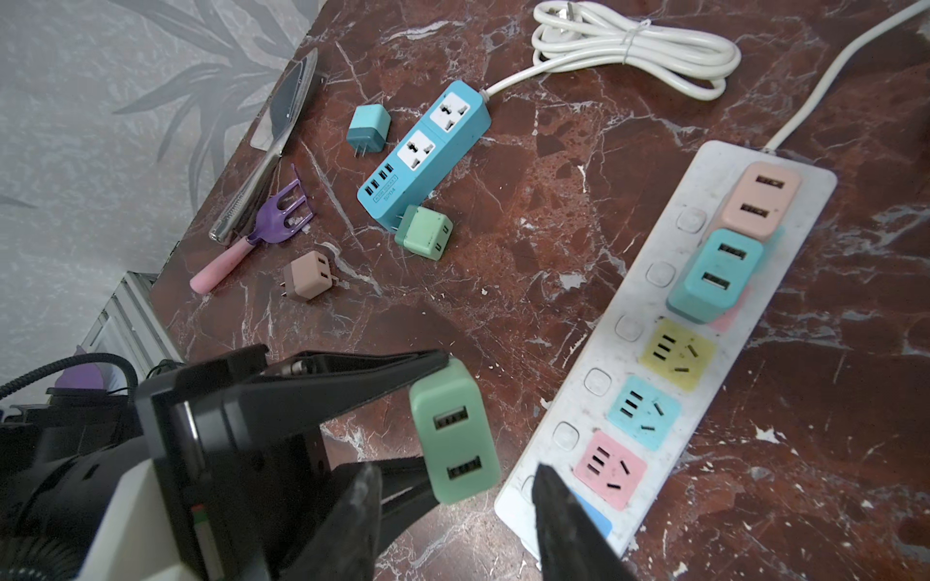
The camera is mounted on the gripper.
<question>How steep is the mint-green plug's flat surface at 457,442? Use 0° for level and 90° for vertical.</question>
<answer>32°</answer>
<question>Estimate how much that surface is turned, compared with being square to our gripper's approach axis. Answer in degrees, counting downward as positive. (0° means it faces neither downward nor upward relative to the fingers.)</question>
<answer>-26</answer>
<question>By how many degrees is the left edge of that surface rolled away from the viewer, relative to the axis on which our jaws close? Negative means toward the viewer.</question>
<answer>-6</answer>
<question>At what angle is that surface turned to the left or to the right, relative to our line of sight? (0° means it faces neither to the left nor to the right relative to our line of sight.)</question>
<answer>To the right by 8°</answer>
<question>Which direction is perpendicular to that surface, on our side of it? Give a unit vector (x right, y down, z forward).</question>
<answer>(0.14, 0.01, -0.99)</answer>
